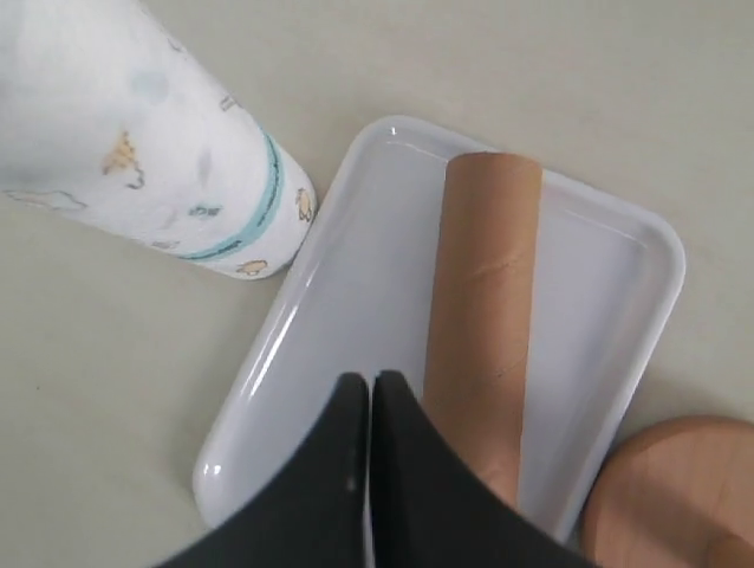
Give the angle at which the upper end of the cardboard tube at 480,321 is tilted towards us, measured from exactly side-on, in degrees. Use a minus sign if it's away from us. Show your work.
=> Ends: upper 488,153; lower 473,500
Axis, lower to upper (right, down, forward): (0.07, -0.99, 0.09)
Result: -3
